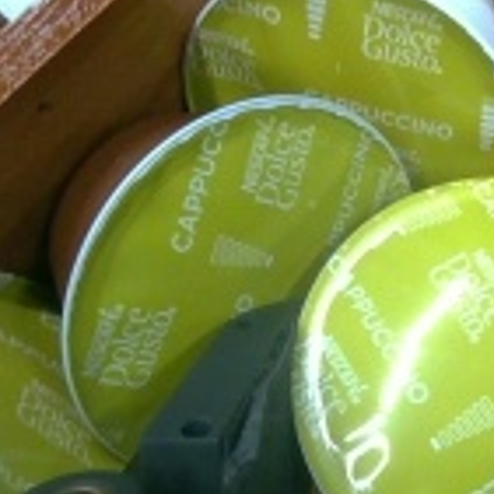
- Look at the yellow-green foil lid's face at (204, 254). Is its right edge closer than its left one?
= no
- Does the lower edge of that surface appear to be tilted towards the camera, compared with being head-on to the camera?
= no
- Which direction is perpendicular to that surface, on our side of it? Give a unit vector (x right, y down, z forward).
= (0.39, 0.24, -0.89)
